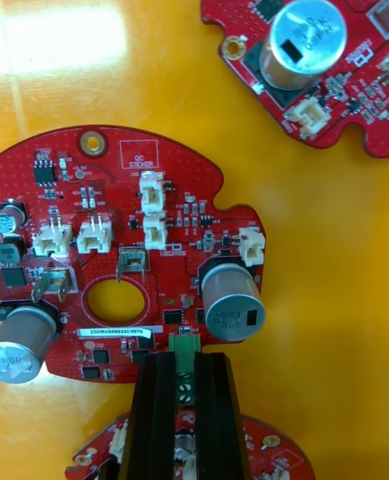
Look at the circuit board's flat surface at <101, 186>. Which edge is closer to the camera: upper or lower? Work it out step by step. Normal (right, down, forward): (0.08, 0.43, -0.90)
Result: the upper edge
